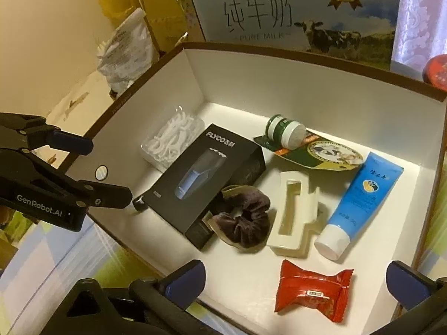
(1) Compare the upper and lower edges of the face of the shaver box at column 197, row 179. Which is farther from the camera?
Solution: Upper
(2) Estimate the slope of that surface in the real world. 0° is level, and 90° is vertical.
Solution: 1 deg
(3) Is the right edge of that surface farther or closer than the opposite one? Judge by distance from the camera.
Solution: Closer
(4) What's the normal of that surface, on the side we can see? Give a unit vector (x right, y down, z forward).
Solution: x=-0.29, y=-0.58, z=-0.76
